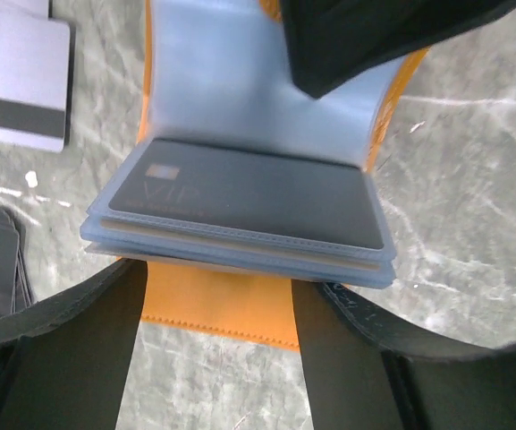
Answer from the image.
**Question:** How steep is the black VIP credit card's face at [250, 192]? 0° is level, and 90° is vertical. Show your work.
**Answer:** Normal (right, down, forward): x=0.13, y=-0.80, z=-0.59
Up: x=0.01, y=0.29, z=-0.96
Result: 70 deg

